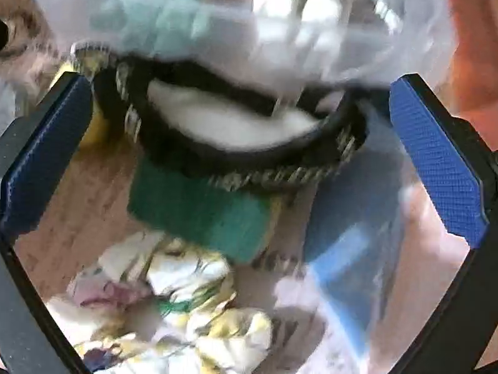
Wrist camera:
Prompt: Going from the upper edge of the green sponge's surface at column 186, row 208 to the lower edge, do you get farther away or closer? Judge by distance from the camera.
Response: Farther away

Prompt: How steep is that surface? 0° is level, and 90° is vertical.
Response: 43°

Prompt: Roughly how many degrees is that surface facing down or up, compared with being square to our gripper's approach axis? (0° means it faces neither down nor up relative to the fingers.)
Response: Up by 30°

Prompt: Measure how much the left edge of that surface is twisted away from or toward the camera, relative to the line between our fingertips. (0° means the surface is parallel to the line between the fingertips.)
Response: Away by 19°

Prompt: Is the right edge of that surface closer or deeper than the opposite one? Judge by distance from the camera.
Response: Closer

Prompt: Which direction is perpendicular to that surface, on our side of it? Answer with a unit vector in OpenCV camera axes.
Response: (-0.31, 0.25, -0.92)

